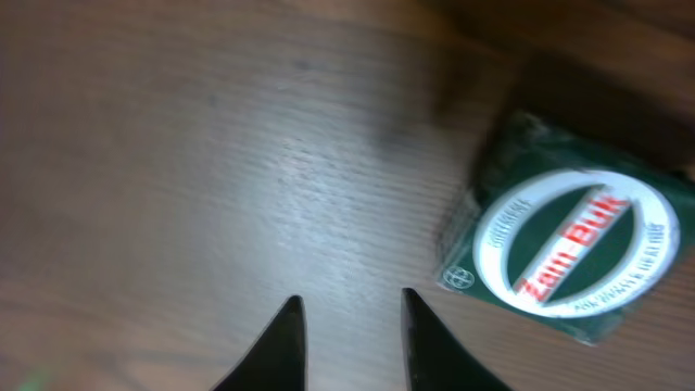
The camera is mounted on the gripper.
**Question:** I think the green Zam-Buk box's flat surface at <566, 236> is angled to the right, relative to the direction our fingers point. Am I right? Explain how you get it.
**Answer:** Normal (right, down, forward): x=-0.17, y=0.40, z=-0.90
Fingers: x=0.00, y=-0.42, z=0.91
Result: no

